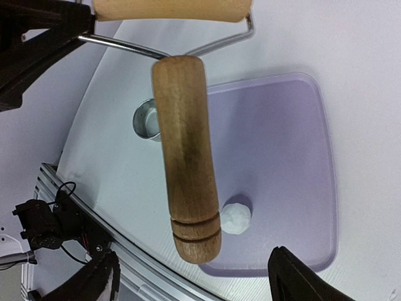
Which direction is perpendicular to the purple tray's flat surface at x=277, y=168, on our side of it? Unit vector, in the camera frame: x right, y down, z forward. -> [-0.33, -0.14, -0.93]
